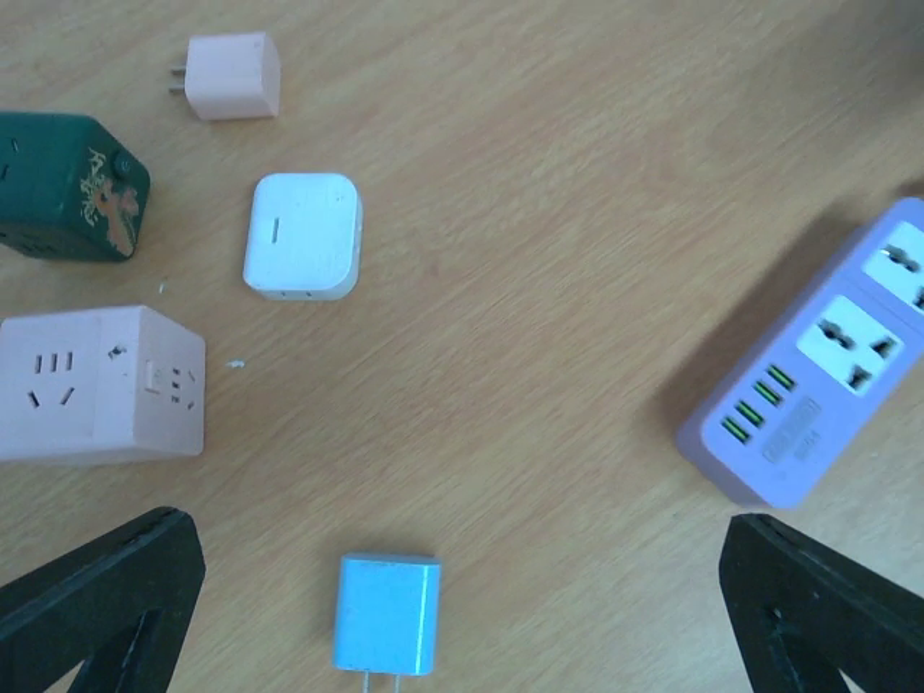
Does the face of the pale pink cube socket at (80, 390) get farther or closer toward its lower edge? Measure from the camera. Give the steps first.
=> Normal (right, down, forward): (-0.03, -0.24, -0.97)
Result: Closer
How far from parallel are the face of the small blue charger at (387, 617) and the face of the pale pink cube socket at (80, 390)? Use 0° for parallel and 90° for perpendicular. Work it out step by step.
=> Normal (right, down, forward): (-0.07, -0.26, -0.96)
Other normal: (-0.03, -0.24, -0.97)
Result: 3 deg
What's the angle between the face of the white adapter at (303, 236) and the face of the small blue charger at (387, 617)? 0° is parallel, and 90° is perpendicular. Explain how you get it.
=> Normal (right, down, forward): (-0.05, -0.25, -0.97)
Other normal: (-0.07, -0.26, -0.96)
Result: 2 deg
